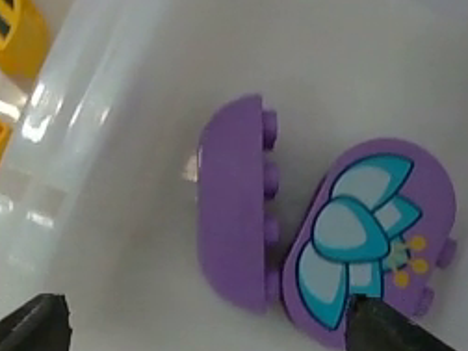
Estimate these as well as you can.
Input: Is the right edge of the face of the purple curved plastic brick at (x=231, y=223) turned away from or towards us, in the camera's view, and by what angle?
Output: towards by 6 degrees
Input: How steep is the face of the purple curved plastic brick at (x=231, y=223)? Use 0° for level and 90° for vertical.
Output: 6 degrees
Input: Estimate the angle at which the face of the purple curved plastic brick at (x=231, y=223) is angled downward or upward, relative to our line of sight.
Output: up by 1 degree
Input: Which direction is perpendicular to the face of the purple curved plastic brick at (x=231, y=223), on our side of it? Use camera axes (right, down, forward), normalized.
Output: [-0.10, -0.08, -0.99]
